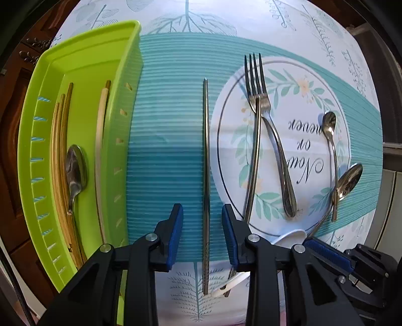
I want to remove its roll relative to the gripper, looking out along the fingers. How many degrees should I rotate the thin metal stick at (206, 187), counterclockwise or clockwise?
turn it 1° CW
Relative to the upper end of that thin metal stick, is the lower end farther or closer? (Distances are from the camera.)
farther
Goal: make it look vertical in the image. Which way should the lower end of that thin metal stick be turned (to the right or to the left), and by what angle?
0°
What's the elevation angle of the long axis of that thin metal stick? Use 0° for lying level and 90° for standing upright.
0°
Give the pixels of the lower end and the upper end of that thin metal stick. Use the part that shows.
(205, 295) and (205, 78)
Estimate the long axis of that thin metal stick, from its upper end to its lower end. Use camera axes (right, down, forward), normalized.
(0.01, 1.00, 0.08)
